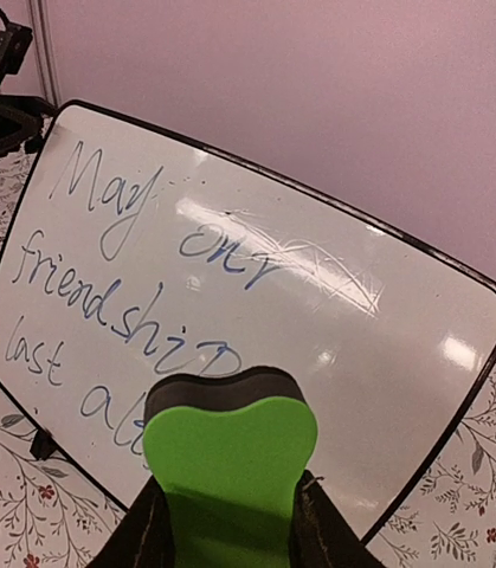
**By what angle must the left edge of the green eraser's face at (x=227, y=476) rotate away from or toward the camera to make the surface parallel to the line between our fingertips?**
Turn it 4 degrees away from the camera

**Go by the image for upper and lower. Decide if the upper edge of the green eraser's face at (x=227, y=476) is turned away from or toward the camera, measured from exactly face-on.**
Toward

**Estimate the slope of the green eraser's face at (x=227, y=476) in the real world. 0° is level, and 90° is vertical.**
47 degrees

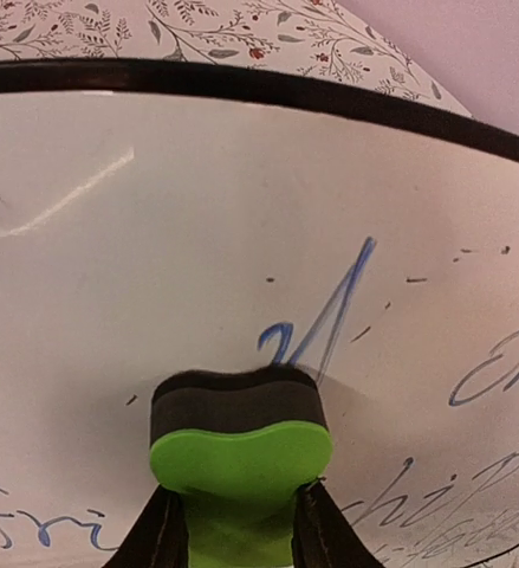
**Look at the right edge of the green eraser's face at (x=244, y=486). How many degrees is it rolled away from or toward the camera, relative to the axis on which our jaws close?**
2 degrees away

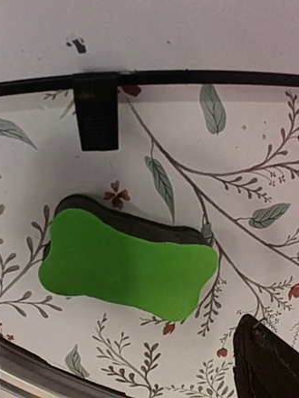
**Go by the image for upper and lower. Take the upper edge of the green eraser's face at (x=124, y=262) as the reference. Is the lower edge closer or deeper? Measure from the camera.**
Deeper

